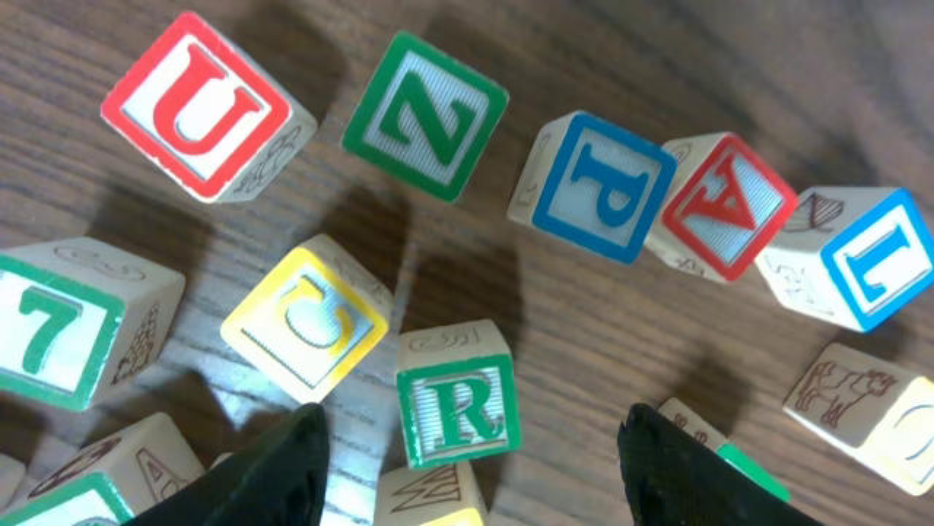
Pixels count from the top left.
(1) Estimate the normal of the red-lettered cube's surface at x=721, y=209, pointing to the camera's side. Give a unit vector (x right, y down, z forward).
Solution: (0.11, 0.15, -0.98)
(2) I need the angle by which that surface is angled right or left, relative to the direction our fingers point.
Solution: 7 degrees right
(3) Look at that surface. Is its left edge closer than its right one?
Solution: yes
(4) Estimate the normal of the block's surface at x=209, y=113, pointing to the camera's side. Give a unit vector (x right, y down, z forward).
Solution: (0.10, 0.16, -0.98)
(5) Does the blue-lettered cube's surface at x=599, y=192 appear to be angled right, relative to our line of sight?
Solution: yes
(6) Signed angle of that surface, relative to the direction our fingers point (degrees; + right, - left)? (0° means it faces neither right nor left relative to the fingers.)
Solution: 6
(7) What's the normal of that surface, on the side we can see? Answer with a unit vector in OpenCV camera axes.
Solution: (0.10, 0.15, -0.98)
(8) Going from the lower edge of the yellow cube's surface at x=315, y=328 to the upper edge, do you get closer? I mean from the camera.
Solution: yes
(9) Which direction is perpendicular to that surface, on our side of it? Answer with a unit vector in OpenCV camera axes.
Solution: (0.12, 0.15, -0.98)
